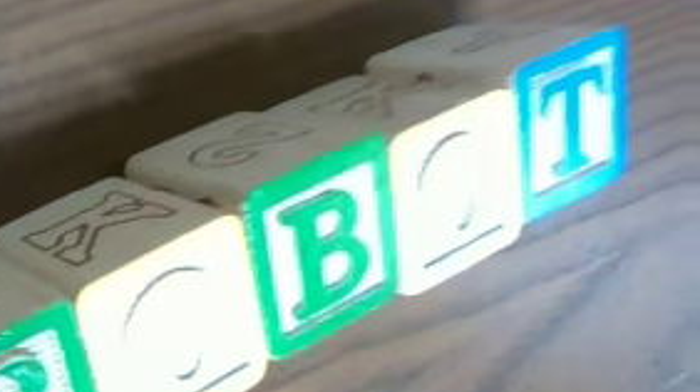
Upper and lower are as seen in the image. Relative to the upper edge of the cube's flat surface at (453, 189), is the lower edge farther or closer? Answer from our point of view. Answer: farther
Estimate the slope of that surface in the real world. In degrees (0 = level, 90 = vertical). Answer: 3 degrees
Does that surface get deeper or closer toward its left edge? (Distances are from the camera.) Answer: closer
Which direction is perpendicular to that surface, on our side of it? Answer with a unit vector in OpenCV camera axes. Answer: (0.75, 0.16, -0.64)
